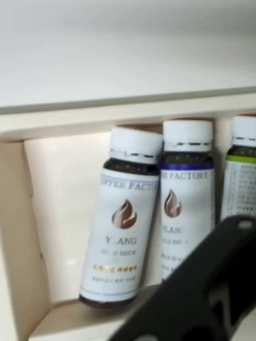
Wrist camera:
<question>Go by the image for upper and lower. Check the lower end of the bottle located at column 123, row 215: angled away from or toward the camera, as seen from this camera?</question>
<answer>Away from the camera.</answer>
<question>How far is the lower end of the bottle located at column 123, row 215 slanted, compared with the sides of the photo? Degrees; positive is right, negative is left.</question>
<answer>-13</answer>
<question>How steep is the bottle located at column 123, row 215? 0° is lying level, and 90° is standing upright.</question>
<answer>0 degrees.</answer>
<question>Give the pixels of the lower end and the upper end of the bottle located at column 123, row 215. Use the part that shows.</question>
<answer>column 103, row 308 and column 142, row 130</answer>
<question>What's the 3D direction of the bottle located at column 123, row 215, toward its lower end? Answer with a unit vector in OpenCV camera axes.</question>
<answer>x=-0.19, y=0.98, z=0.10</answer>
